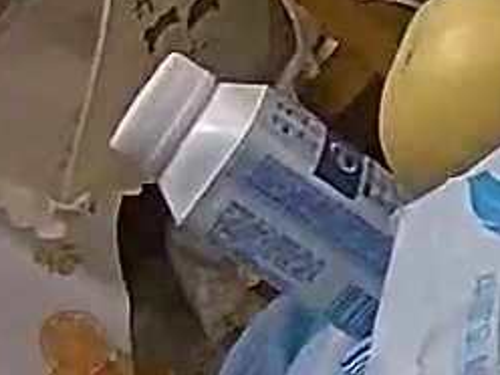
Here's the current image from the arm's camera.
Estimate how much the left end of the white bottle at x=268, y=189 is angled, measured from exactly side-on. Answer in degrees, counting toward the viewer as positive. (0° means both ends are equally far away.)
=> 5
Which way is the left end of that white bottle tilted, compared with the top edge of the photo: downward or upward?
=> up
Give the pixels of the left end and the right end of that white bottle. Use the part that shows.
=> x=138, y=91 and x=400, y=289
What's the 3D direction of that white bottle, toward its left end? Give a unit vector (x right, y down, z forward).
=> (-0.80, -0.59, -0.06)
